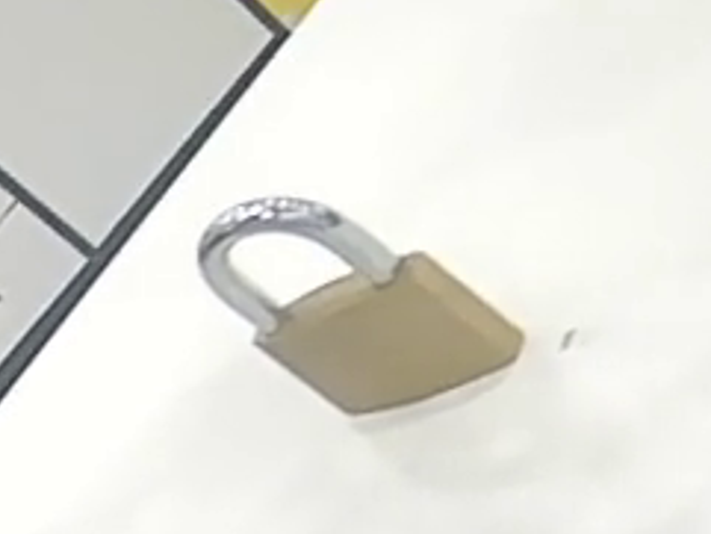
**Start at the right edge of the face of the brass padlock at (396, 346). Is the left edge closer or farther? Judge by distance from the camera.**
Farther

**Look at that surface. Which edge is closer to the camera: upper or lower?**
Upper

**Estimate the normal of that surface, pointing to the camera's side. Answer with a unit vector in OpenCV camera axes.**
x=-0.37, y=0.58, z=-0.72

